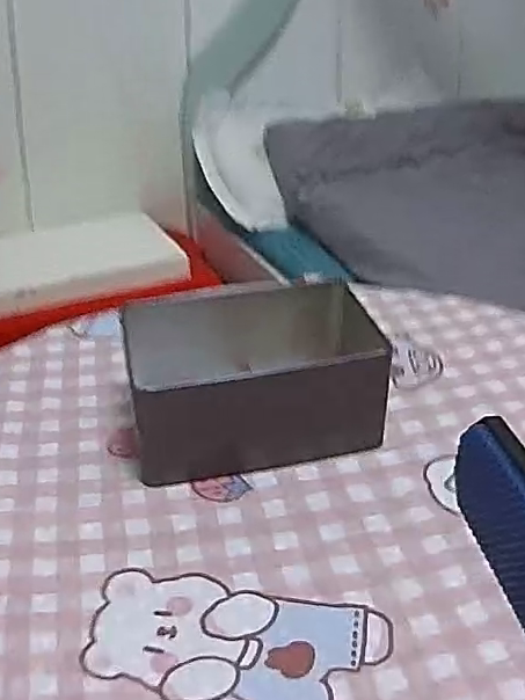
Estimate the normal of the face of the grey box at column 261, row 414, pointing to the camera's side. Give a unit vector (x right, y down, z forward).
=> x=0.25, y=0.50, z=-0.83
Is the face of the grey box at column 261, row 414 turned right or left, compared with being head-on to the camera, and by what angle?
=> right by 17°
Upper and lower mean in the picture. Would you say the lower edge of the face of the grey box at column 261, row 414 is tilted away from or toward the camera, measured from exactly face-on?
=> away
